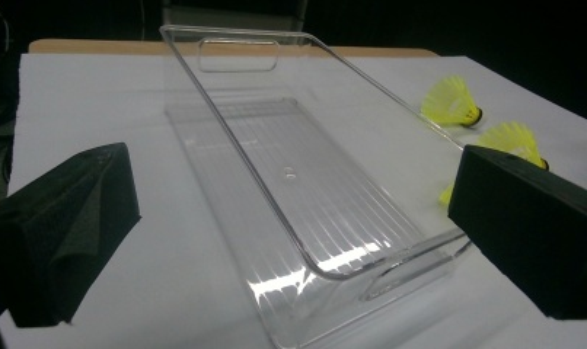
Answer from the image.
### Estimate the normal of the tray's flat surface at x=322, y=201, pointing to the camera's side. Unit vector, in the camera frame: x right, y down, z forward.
[0.23, -0.75, -0.62]

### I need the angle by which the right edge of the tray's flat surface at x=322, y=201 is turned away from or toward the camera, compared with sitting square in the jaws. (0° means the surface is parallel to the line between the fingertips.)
away by 12°

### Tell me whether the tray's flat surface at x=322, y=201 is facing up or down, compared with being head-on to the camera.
up

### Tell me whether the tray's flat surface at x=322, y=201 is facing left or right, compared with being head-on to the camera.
right

